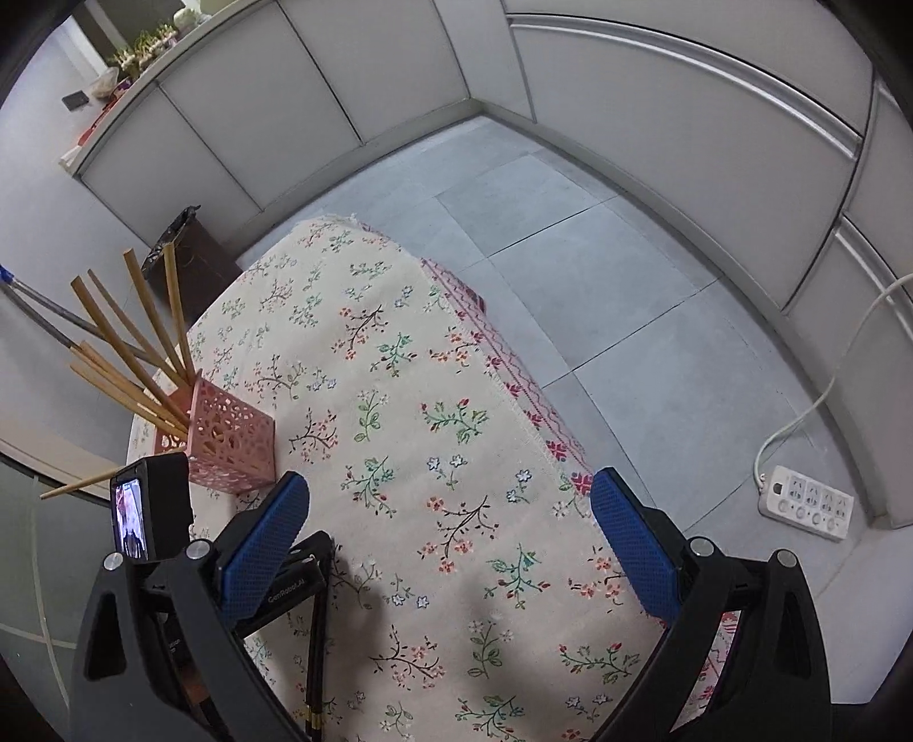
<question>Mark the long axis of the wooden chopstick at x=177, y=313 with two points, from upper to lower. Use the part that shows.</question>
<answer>x=168, y=242 and x=193, y=383</answer>
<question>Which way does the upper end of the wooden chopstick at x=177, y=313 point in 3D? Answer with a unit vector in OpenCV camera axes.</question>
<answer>[0.10, -0.88, -0.47]</answer>
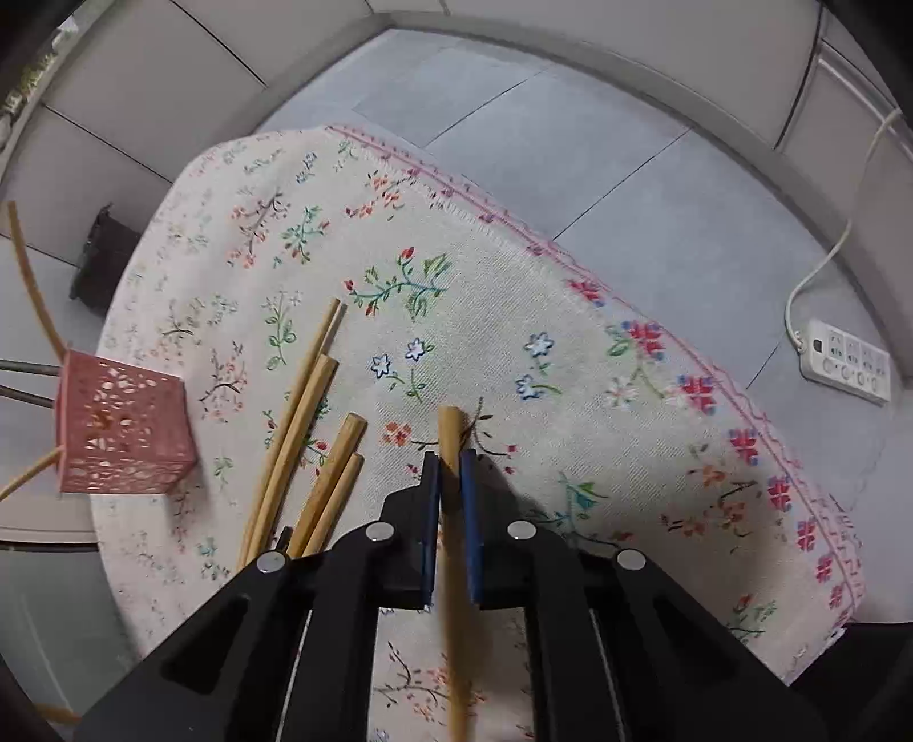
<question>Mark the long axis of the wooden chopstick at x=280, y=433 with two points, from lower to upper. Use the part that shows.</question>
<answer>x=239, y=571 and x=338, y=299</answer>
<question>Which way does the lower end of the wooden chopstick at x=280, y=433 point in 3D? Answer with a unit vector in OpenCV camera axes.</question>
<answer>[-0.42, 0.90, -0.05]</answer>
